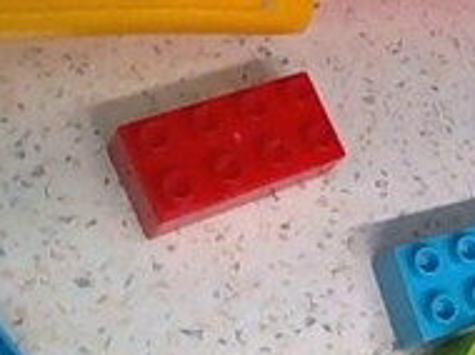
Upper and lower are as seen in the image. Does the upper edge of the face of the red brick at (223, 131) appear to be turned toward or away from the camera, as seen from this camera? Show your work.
Normal (right, down, forward): x=0.23, y=-0.30, z=-0.93
Result: Away from the camera
